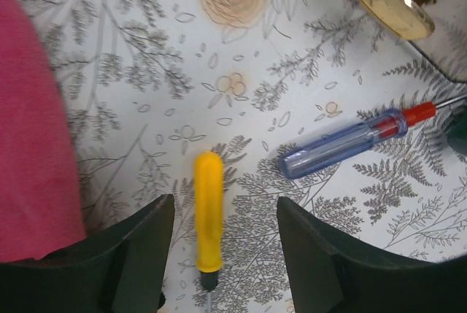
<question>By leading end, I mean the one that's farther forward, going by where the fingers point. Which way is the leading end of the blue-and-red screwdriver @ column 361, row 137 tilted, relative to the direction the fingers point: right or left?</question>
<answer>Right</answer>
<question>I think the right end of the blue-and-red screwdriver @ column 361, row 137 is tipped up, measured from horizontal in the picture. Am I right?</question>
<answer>Yep</answer>
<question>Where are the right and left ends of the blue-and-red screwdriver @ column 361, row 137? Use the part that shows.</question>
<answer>column 466, row 93 and column 281, row 171</answer>
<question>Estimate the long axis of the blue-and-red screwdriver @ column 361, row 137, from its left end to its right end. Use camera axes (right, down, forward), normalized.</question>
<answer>[0.92, -0.39, 0.04]</answer>
